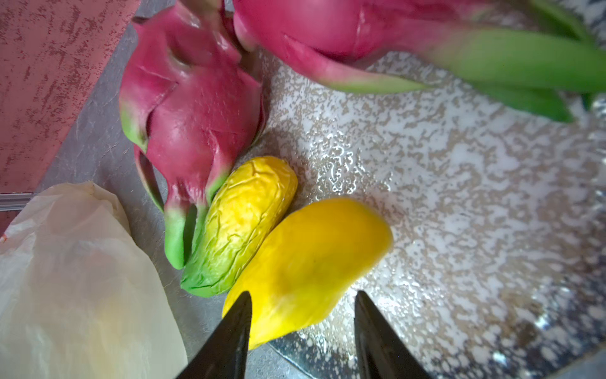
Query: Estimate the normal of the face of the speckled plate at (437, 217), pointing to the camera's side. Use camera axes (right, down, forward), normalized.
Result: [-0.48, 0.00, -0.88]
